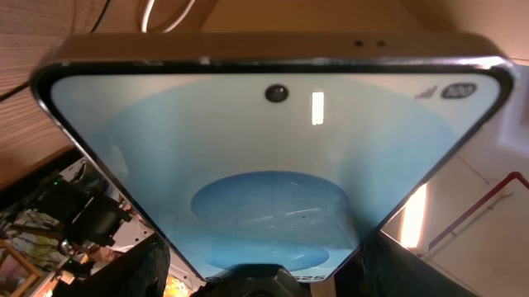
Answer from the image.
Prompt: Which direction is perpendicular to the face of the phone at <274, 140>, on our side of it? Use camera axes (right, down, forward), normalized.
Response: [-0.01, 0.72, -0.69]

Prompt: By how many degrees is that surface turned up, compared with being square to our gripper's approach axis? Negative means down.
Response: -20

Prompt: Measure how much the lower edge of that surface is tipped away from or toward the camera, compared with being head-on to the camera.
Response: 44° away

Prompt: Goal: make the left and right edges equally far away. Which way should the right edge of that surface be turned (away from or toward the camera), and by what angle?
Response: Turn it 2° toward the camera

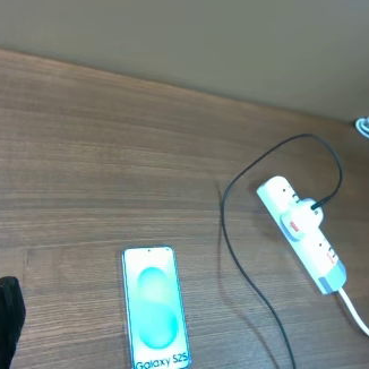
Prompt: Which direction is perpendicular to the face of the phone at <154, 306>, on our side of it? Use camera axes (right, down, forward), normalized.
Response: [0.42, -0.41, -0.81]

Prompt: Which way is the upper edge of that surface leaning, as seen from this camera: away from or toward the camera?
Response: Away

